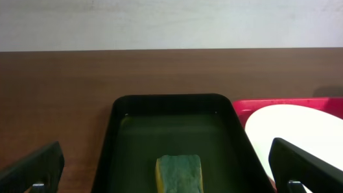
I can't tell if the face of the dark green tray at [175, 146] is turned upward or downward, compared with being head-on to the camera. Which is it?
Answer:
Up.
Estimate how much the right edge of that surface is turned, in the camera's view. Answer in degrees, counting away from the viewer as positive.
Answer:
3
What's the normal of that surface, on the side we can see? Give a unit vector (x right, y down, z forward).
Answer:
[0.02, -0.81, -0.58]
